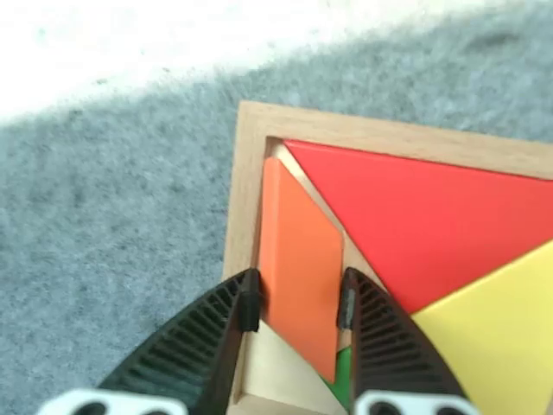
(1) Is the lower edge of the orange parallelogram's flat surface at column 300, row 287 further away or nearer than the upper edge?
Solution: further away
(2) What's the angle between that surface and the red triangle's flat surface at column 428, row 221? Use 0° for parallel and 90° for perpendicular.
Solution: 42 degrees
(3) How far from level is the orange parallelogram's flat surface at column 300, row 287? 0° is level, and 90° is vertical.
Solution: 41 degrees
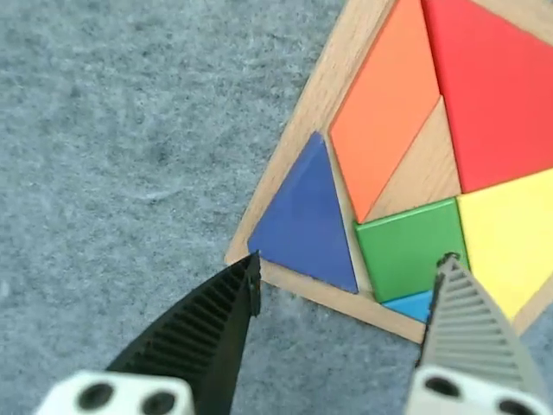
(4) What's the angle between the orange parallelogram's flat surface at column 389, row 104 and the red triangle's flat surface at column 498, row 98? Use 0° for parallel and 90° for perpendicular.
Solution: 4 degrees
